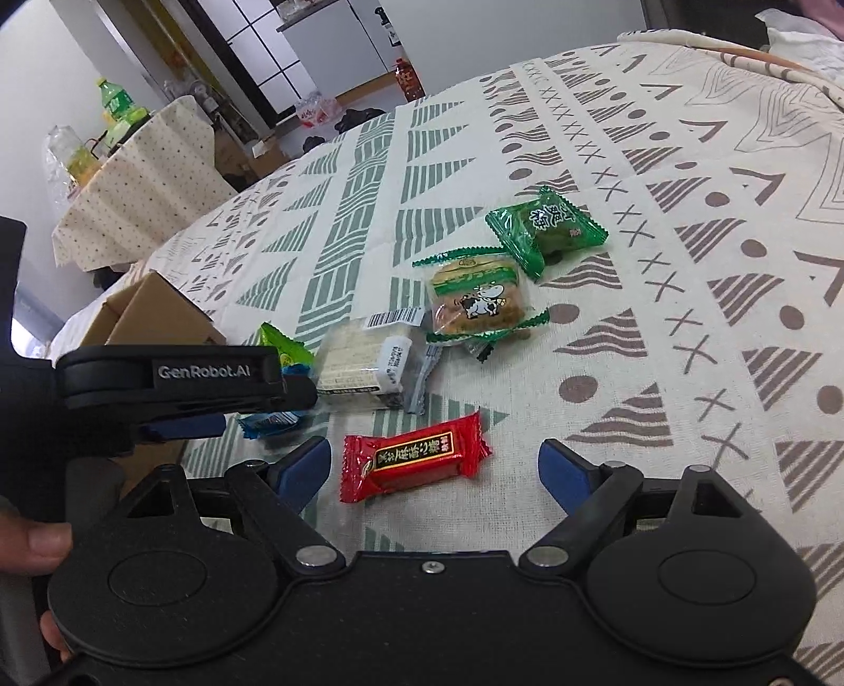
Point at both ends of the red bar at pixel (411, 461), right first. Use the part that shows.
(487, 441) and (334, 478)
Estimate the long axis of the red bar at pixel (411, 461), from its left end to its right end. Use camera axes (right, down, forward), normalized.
(0.93, -0.31, -0.22)
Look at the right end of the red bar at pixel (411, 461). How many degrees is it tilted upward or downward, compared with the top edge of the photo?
14 degrees upward
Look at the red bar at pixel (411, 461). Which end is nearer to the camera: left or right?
the right end
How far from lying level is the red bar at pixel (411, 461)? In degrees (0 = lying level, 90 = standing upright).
4 degrees
